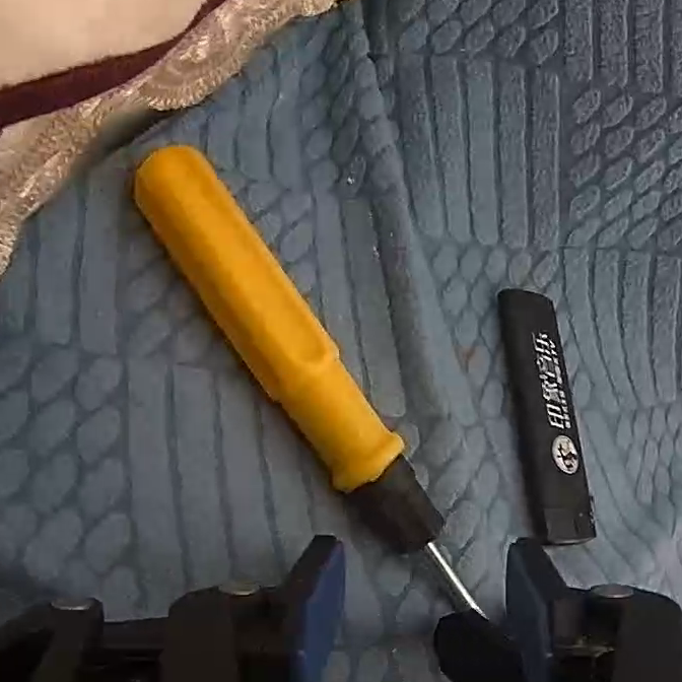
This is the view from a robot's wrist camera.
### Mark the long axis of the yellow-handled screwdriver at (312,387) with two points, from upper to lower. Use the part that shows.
(151,154) and (481,615)

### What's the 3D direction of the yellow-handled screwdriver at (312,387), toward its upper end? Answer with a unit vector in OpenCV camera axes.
[-0.57, -0.81, -0.09]

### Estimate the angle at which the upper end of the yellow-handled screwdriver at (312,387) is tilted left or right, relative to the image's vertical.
Left by 36°.

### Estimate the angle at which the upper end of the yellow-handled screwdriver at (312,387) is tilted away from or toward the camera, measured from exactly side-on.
Toward by 8°.

